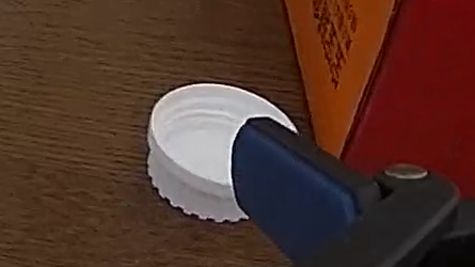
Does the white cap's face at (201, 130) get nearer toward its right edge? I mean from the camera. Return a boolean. False
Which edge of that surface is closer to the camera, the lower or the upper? The lower edge.
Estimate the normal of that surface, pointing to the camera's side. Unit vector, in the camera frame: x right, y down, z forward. [0.24, -0.74, -0.63]
